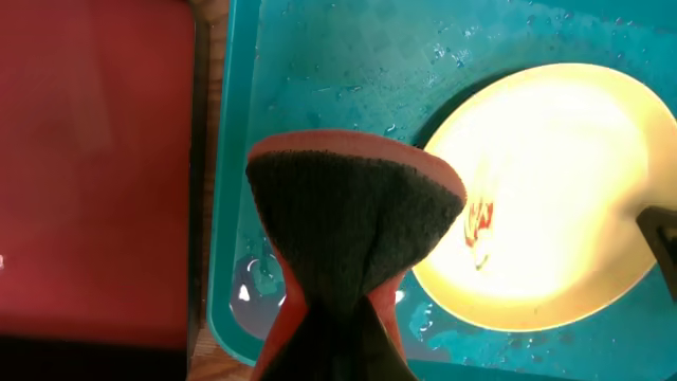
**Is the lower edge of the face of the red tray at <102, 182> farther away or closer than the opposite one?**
farther away

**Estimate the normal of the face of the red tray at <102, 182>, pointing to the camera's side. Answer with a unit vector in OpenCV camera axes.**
[0.01, 0.29, -0.96]

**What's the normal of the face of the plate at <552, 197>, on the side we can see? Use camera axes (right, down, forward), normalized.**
[0.00, 0.31, -0.95]

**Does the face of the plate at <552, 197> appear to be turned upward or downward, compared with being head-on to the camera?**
downward

